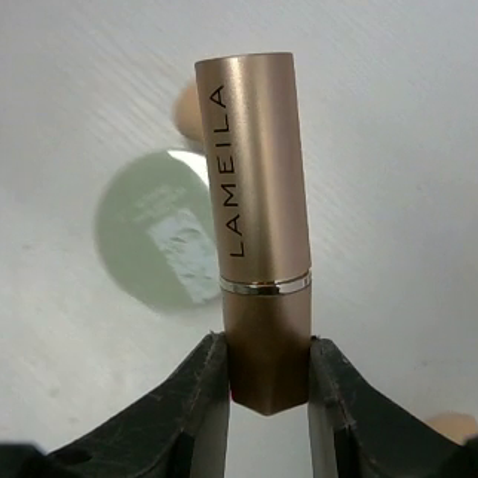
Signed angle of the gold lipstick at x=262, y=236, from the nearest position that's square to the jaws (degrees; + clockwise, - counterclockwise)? -5
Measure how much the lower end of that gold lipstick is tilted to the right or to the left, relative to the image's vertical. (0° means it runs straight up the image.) right by 5 degrees
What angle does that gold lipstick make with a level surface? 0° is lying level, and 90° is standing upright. 18 degrees
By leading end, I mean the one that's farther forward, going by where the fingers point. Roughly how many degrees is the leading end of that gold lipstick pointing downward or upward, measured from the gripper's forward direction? up by 56 degrees
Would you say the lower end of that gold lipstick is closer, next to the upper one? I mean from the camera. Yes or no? no
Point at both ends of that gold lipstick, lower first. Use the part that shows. x=277, y=413 and x=247, y=55
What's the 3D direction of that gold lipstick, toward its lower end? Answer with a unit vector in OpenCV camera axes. x=0.09, y=0.97, z=0.21
